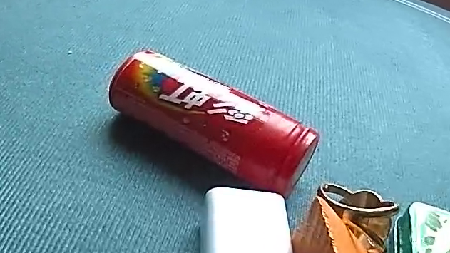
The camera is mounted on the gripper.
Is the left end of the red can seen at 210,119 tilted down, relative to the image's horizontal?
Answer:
Nope
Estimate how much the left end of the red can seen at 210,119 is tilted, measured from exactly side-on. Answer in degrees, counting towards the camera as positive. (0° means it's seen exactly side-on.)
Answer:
-19
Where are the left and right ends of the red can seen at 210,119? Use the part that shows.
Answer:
115,70 and 304,171
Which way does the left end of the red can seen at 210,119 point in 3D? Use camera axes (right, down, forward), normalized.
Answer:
[-0.85, -0.46, 0.28]
